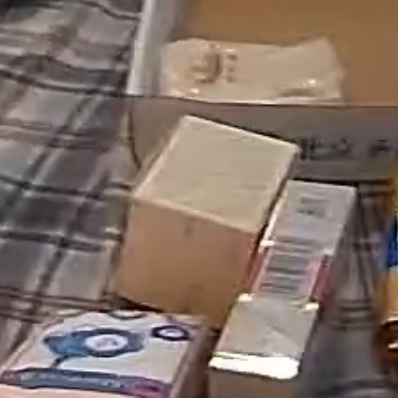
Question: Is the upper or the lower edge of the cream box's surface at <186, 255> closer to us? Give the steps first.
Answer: Normal (right, down, forward): (-0.34, 0.58, -0.74)
Result: Upper

